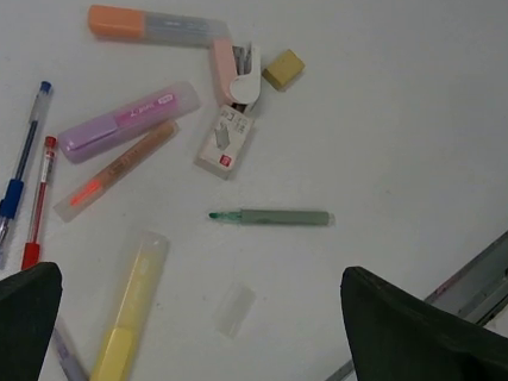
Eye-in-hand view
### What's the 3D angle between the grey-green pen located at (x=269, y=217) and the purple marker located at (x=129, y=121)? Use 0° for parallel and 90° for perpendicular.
31°.

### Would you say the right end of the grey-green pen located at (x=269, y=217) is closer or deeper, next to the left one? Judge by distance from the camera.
Deeper.

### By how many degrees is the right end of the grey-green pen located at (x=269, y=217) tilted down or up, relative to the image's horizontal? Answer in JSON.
{"direction": "down", "degrees": 1}

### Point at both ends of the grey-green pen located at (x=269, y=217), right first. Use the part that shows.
(x=331, y=218) and (x=209, y=216)

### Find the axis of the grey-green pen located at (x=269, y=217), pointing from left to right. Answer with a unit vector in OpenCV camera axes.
x=0.96, y=0.03, z=0.28

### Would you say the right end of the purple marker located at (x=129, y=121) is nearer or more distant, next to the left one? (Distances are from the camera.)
More distant.

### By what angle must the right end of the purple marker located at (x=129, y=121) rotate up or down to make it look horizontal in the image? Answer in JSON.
{"turn": "down", "degrees": 25}

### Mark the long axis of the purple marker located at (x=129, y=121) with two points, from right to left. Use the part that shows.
(x=195, y=91) and (x=62, y=152)

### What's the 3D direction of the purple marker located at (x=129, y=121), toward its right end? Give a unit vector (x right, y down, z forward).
x=0.79, y=-0.45, z=0.43

